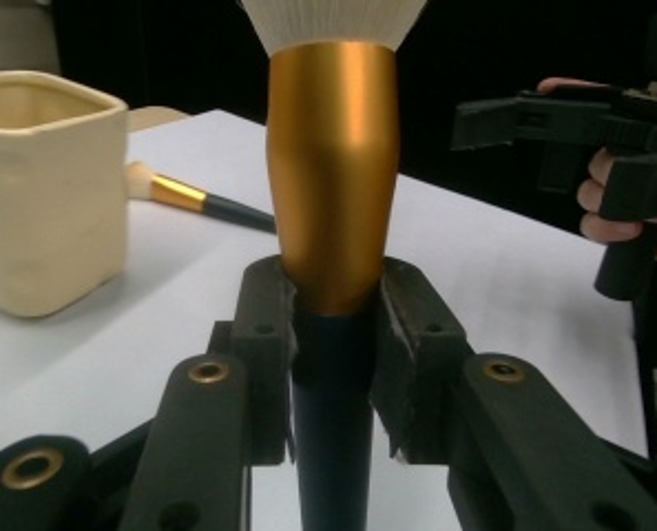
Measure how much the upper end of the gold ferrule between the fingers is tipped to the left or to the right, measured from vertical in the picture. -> 1° left.
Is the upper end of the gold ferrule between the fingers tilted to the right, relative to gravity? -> No.
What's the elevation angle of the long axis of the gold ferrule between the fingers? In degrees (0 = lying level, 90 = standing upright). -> 69°.
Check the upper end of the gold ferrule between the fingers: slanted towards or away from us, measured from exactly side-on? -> Towards.
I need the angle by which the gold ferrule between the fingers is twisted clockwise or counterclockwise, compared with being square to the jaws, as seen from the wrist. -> 2° CCW.
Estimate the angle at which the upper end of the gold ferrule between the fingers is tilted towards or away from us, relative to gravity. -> 14° away.
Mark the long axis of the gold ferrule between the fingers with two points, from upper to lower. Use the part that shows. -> [331, 44] and [333, 313]
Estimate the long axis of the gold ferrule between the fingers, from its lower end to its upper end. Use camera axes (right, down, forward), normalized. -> x=-0.01, y=-0.95, z=-0.30
